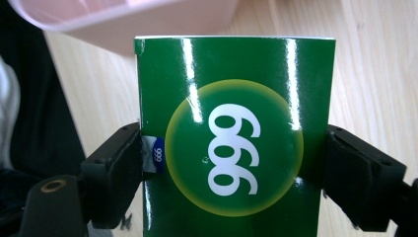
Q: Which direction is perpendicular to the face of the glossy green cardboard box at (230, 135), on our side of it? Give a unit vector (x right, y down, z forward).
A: (-0.03, 0.14, -0.99)
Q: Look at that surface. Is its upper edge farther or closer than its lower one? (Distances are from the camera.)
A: closer
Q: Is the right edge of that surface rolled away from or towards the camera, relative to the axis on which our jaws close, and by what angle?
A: 2° towards
